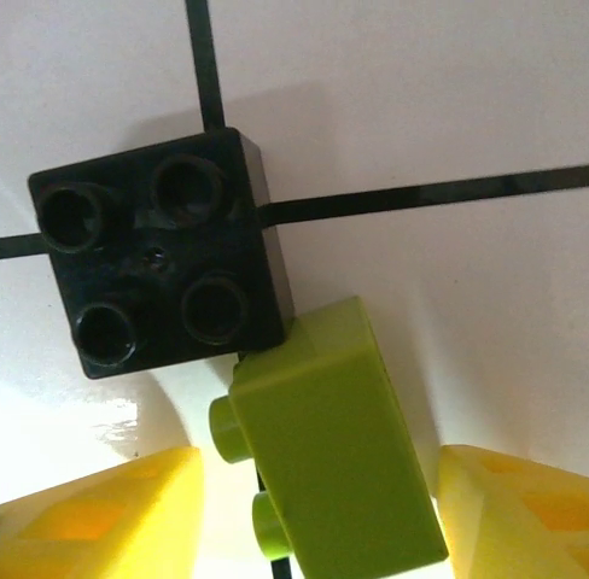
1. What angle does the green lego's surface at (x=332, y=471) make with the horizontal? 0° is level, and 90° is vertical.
3 deg
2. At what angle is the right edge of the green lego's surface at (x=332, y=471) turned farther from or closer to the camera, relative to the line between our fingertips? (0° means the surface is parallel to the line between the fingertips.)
closer to the camera by 2 deg
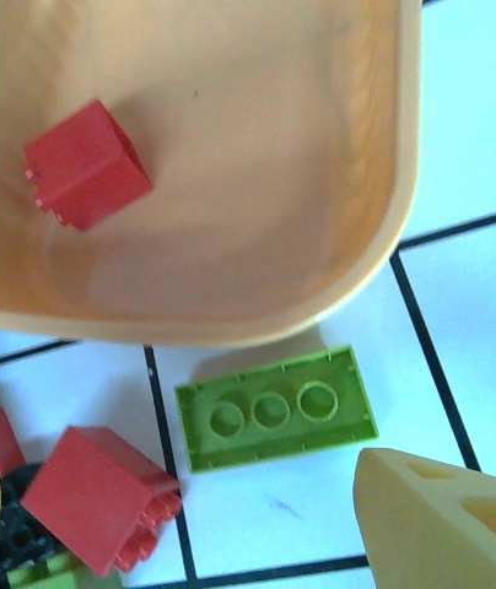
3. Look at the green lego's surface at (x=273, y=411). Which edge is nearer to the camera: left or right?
the right edge
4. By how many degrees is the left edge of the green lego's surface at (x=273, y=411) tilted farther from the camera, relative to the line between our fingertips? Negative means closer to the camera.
20
